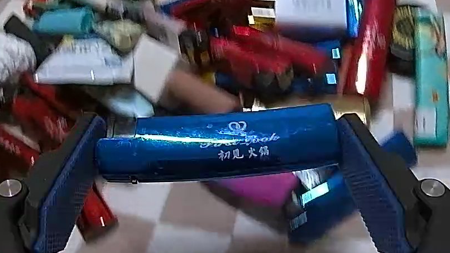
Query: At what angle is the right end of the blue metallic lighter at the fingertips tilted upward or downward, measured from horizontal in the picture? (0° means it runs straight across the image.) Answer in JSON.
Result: {"direction": "up", "degrees": 5}
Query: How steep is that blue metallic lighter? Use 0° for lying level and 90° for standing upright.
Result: 10°
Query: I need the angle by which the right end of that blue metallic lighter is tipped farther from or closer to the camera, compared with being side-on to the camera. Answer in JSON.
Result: {"direction": "farther", "degrees": 3}
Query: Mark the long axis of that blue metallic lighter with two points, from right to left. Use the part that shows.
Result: (337, 131) and (95, 154)
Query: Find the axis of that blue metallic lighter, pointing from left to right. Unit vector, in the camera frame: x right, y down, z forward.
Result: (0.99, -0.09, 0.08)
